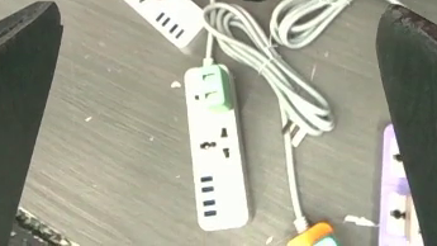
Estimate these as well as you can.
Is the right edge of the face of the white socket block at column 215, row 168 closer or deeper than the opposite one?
closer
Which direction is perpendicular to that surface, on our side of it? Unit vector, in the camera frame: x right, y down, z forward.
x=-0.21, y=-0.12, z=-0.97
